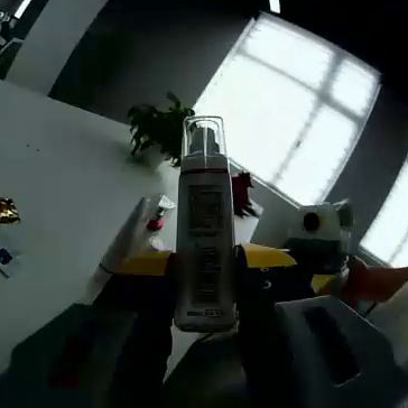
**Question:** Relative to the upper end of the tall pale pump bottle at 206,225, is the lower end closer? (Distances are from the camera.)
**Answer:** Yep.

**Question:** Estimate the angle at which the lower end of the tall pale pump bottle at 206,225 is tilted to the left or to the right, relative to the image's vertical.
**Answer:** To the right by 1°.

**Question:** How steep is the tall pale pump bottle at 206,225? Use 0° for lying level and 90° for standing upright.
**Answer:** 43°.

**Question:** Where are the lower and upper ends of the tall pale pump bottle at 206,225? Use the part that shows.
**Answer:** 206,332 and 203,115

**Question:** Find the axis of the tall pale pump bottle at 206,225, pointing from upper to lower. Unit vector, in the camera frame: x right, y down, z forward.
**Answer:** [0.02, 0.96, -0.28]

